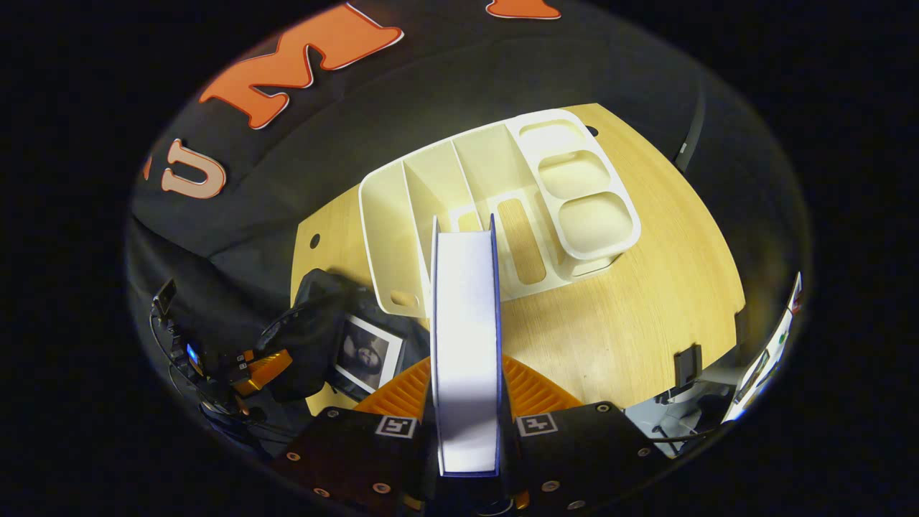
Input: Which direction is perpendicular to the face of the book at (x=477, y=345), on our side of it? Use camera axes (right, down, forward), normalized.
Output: (0.00, -0.24, -0.97)
